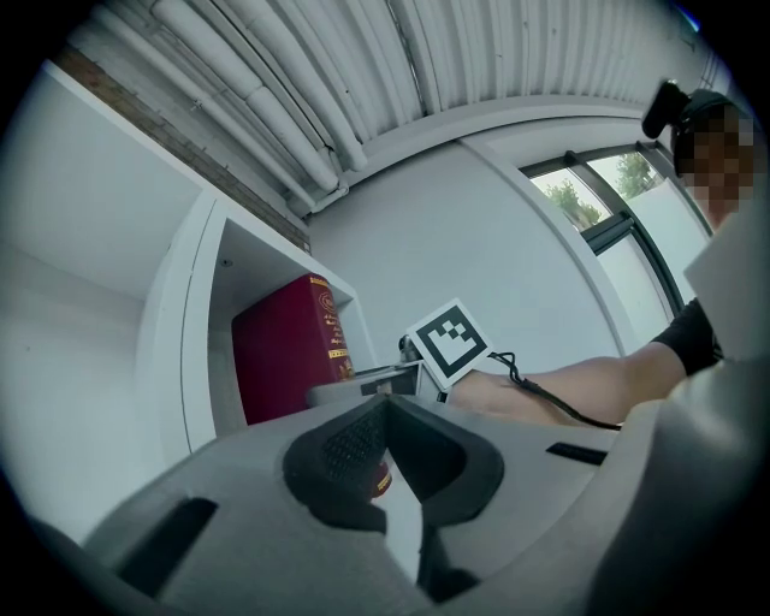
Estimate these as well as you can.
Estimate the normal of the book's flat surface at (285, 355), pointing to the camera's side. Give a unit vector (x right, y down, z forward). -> (-0.31, -0.26, -0.91)
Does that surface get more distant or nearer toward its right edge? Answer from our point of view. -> Nearer.
